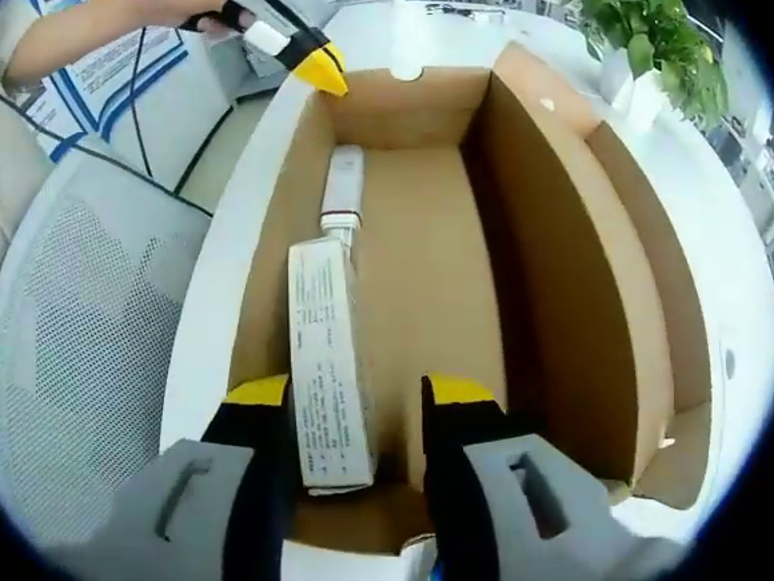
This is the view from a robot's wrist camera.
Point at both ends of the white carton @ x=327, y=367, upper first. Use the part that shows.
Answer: x=315, y=239 and x=346, y=492
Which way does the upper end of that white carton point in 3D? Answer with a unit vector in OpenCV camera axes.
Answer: (-0.21, -0.87, 0.45)
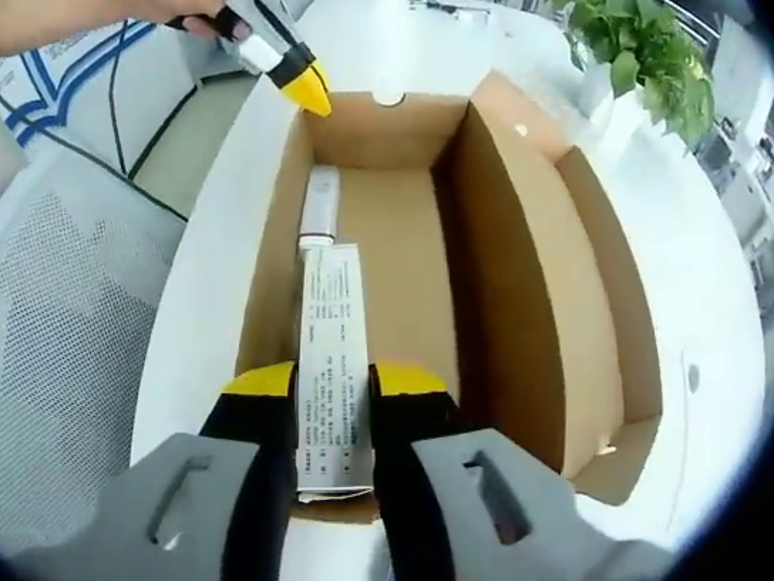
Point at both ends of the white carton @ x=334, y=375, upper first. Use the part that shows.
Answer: x=336, y=245 and x=332, y=503
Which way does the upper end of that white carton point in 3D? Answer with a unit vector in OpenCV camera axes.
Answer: (-0.10, -0.82, 0.57)
